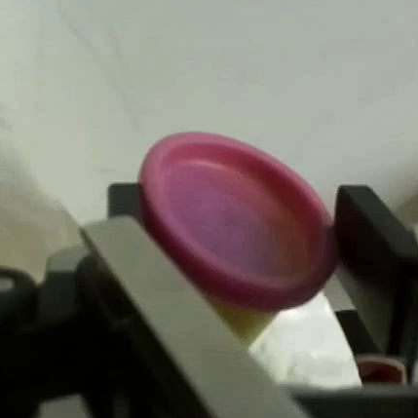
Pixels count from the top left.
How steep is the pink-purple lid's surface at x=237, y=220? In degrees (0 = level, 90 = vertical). 82°.
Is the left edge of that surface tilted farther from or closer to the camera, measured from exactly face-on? Closer.
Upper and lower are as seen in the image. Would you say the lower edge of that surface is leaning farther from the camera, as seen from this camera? No.
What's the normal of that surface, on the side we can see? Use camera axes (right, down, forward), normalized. (0.42, -0.69, -0.59)
